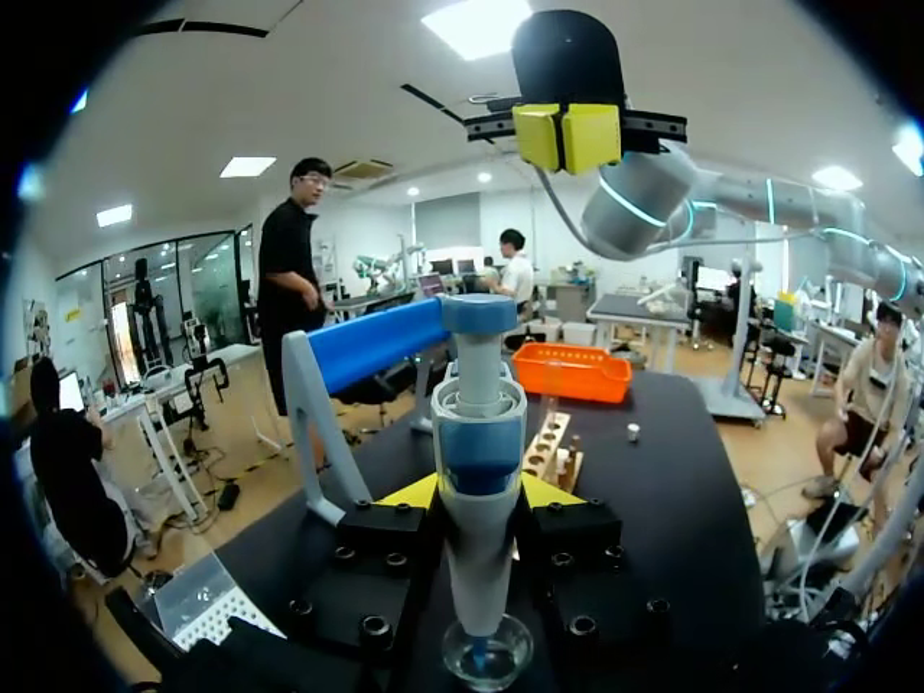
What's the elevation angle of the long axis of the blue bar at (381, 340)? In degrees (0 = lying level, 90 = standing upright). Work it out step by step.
Ends: right (445, 316); left (318, 366)
Axis, left to right (right, down, forward): x=0.46, y=-0.27, z=0.85
Up: x=-0.06, y=-0.96, z=-0.28
Result: 0°

